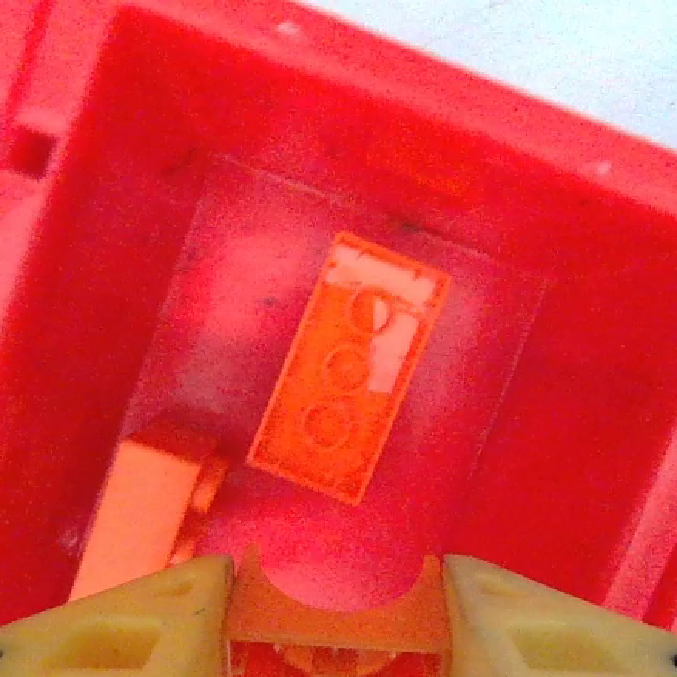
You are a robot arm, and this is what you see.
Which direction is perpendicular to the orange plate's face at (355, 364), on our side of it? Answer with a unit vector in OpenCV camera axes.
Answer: [0.03, 0.03, -1.00]
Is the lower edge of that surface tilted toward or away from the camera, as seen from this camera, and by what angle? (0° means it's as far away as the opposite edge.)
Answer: Away by 4 degrees.
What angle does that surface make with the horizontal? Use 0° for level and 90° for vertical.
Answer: 0 degrees.
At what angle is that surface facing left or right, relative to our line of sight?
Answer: Right by 4 degrees.
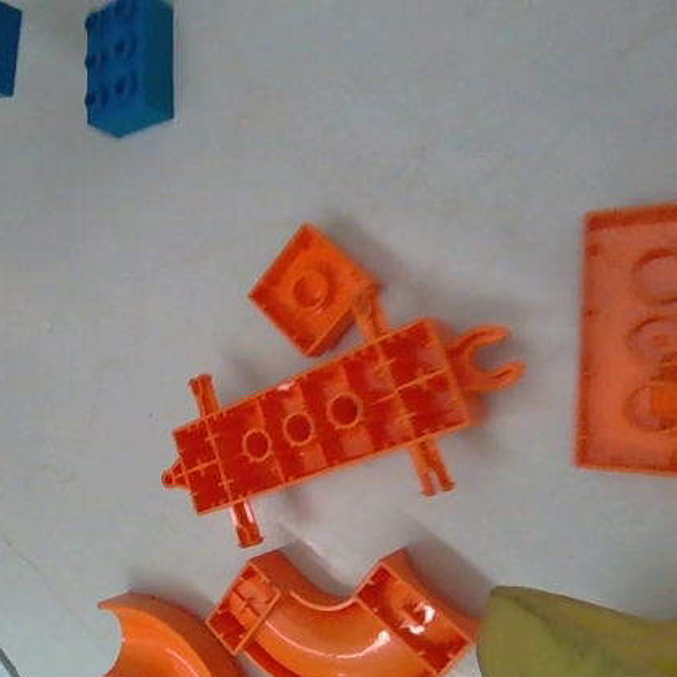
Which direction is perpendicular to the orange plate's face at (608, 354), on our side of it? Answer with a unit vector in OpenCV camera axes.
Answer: [-0.39, -0.07, -0.92]
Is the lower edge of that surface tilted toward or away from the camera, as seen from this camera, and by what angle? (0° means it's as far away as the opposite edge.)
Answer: Toward by 3 degrees.
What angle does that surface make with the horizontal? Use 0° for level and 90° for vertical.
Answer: 1 degree.
